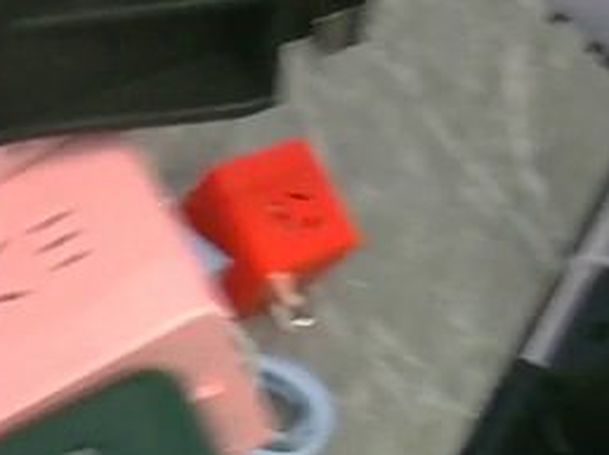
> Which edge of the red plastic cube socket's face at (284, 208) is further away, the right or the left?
right
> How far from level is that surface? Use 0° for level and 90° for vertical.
2°
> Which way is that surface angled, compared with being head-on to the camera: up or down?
up
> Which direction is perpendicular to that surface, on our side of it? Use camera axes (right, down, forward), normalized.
(0.46, -0.48, -0.75)
